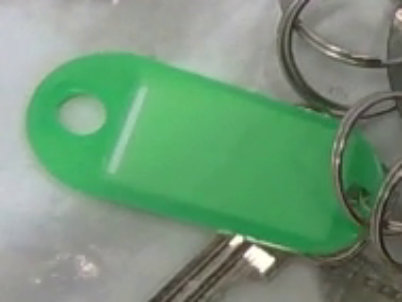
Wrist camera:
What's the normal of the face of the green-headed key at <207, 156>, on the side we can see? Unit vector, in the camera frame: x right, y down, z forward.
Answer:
(-0.07, -0.19, -0.98)
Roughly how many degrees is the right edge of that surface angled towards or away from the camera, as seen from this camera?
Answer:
4 deg towards the camera
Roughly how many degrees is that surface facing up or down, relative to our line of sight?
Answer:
11 deg up
